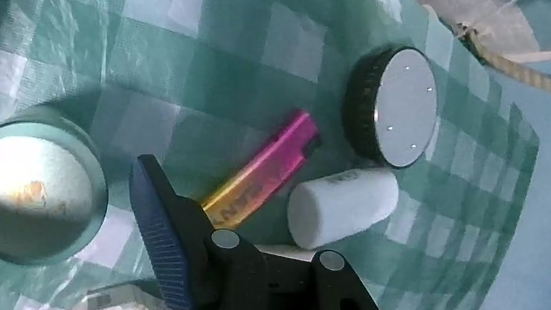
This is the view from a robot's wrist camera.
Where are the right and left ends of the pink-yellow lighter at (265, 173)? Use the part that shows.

(314, 120) and (211, 222)

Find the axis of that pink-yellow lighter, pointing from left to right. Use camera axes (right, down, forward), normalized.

(0.70, -0.66, 0.27)

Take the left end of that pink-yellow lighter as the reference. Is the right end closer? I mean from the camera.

no

